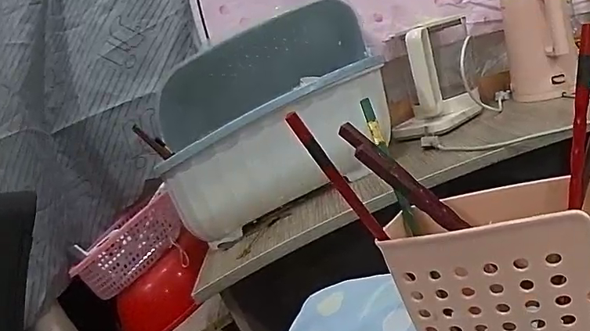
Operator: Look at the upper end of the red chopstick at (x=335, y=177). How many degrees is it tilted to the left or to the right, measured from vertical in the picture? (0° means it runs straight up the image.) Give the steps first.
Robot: Ends: upper (x=288, y=113); lower (x=385, y=241)
Result: 37 deg left
